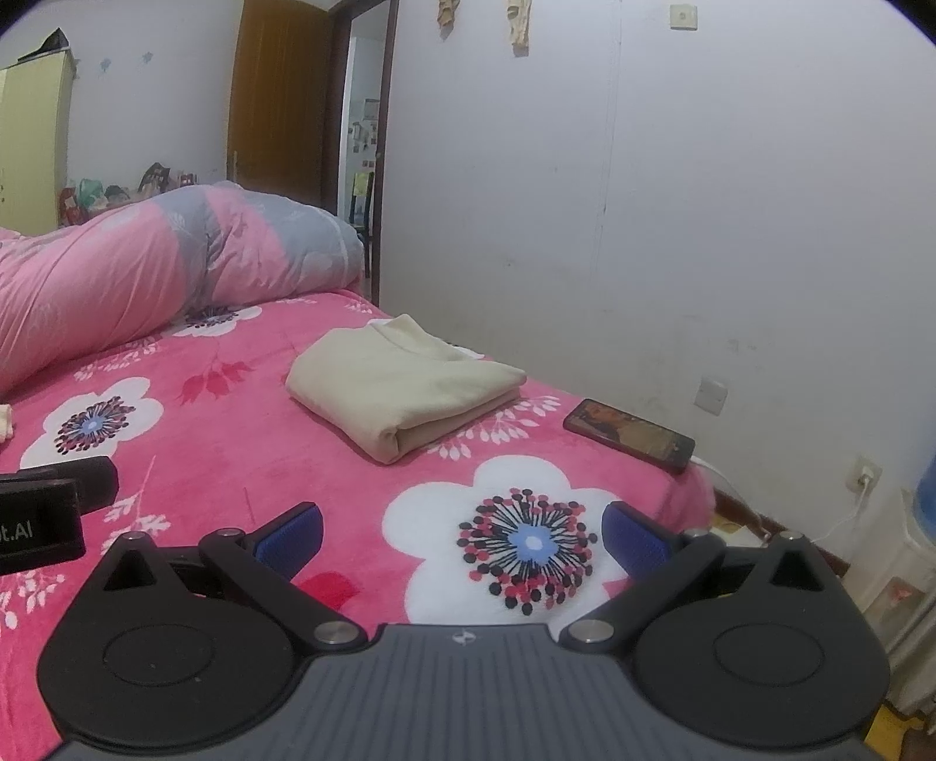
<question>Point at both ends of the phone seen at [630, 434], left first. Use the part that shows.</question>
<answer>[568, 408] and [691, 461]</answer>
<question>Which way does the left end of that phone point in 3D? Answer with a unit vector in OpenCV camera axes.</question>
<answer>(-0.79, -0.34, 0.51)</answer>
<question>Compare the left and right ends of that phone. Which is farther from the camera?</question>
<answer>The left end</answer>
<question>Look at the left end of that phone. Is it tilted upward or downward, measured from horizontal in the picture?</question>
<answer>Upward</answer>
